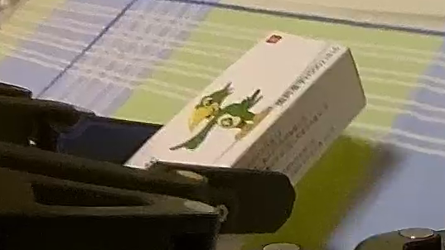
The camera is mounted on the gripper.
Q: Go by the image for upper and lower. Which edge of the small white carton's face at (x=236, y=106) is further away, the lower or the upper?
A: Upper
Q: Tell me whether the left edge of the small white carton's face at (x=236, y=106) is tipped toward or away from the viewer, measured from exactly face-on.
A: Away
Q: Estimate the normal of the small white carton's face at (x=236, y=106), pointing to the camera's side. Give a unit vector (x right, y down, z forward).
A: [-0.36, -0.73, -0.59]
